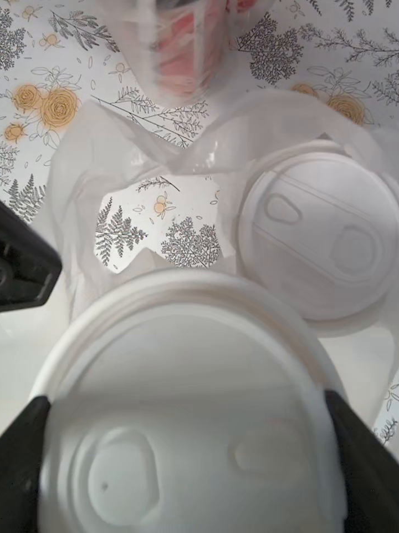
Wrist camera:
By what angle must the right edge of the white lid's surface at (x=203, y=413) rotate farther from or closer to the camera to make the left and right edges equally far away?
turn it farther from the camera by 1 deg
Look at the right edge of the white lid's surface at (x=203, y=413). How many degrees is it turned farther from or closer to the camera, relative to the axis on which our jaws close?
closer by 4 deg
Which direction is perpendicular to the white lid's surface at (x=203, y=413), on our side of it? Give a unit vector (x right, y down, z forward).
(-0.03, -0.17, -0.98)
